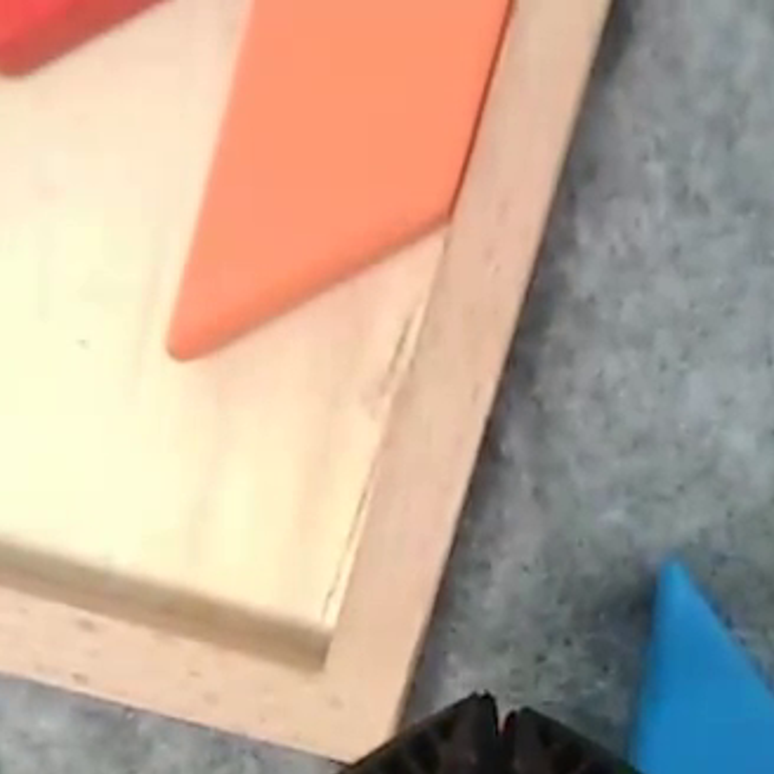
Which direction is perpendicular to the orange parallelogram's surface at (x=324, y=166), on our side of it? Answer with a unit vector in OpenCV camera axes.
(-0.09, -0.02, -1.00)

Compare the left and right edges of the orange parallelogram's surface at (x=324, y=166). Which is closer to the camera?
the right edge

